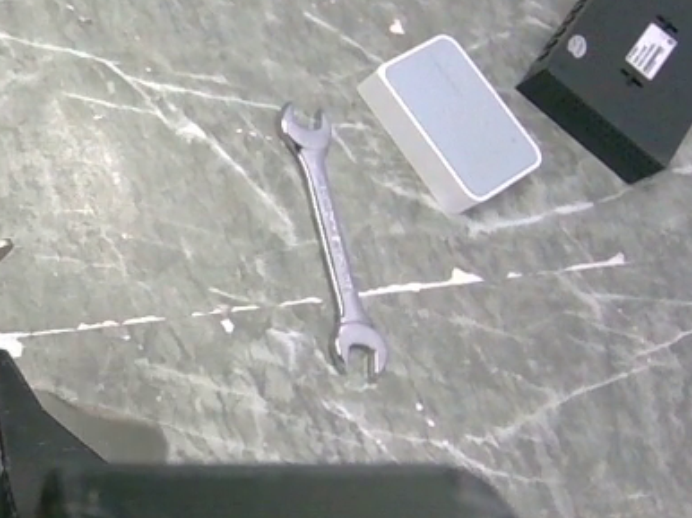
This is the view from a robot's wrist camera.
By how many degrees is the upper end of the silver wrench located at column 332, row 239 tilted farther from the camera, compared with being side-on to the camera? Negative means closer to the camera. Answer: 16
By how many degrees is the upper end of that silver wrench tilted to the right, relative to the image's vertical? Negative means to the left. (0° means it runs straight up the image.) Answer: -13
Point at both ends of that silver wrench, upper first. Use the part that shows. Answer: column 299, row 101 and column 364, row 380
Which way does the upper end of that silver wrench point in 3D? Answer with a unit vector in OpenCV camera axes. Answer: x=-0.21, y=-0.95, z=0.25
